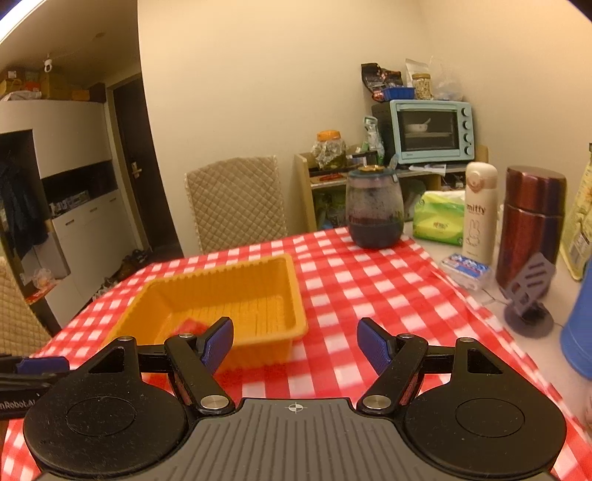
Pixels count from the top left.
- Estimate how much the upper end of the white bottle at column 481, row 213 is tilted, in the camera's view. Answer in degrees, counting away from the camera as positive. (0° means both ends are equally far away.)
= -18
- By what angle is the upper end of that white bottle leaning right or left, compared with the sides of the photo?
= 3° right
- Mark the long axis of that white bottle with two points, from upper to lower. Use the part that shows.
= column 481, row 162 and column 476, row 263
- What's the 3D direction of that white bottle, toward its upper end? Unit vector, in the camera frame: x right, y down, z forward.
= (-0.18, -0.92, -0.36)
